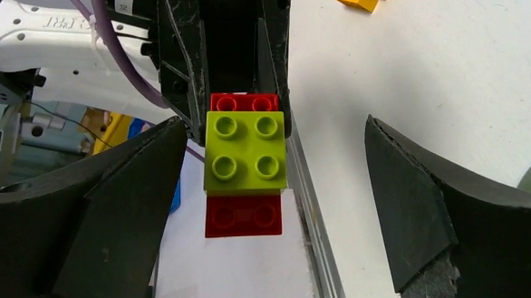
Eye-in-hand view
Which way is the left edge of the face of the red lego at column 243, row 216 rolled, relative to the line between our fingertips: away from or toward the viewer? Toward the viewer.
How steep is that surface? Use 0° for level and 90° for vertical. 64°.
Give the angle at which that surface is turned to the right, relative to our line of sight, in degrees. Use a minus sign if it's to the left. 2
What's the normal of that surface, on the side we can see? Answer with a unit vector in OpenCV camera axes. x=0.09, y=0.07, z=-0.99
